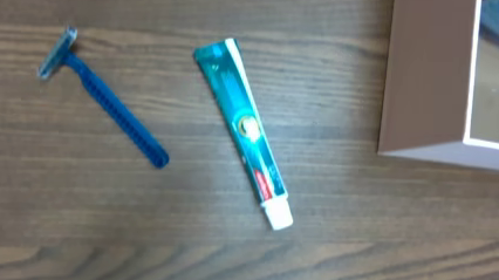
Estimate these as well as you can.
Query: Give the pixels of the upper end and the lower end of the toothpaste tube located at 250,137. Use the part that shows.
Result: 215,42 and 283,227
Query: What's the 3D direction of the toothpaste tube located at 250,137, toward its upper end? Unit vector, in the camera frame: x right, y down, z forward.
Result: [-0.34, -0.93, 0.13]
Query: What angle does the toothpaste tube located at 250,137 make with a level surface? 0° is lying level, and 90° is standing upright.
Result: 4 degrees
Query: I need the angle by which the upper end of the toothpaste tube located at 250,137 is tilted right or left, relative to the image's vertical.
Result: 20 degrees left
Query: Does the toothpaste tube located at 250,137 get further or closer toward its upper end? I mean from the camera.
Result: further
